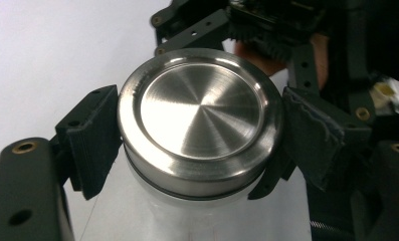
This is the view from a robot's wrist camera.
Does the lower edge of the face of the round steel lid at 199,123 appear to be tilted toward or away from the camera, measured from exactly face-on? Toward.
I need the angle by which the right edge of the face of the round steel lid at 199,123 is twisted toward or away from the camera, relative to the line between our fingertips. Away by 1 deg.
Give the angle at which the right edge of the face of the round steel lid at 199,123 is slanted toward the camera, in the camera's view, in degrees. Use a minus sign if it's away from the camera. -5
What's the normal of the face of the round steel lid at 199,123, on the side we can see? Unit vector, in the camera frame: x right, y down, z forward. [0.07, -0.49, -0.87]
